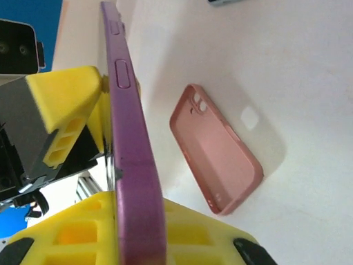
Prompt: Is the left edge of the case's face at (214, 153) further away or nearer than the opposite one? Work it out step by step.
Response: Normal (right, down, forward): (-0.83, -0.11, -0.55)
Result: further away

